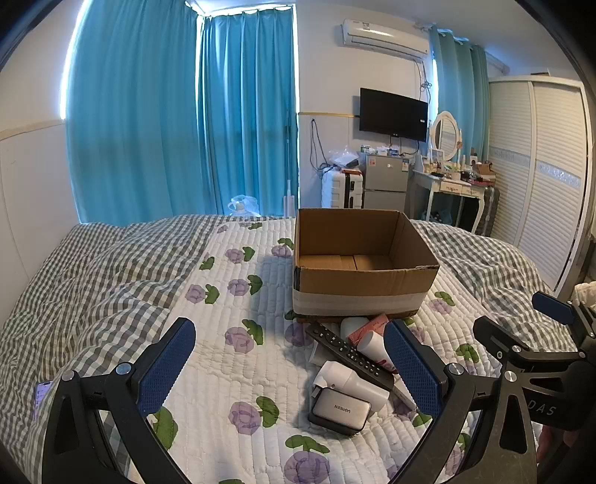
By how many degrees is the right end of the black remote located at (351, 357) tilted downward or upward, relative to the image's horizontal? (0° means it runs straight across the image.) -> Down by 36 deg
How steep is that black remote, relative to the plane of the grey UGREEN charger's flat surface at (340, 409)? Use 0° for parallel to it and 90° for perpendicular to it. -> 11 deg
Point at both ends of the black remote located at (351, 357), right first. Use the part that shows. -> (394, 387) and (308, 325)
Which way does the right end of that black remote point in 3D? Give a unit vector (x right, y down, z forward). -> (0.78, 0.52, -0.36)
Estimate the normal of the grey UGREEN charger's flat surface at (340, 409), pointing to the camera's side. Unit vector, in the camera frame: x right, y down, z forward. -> (0.08, -0.85, -0.52)
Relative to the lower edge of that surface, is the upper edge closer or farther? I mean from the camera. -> Farther
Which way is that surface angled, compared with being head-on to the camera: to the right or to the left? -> Right
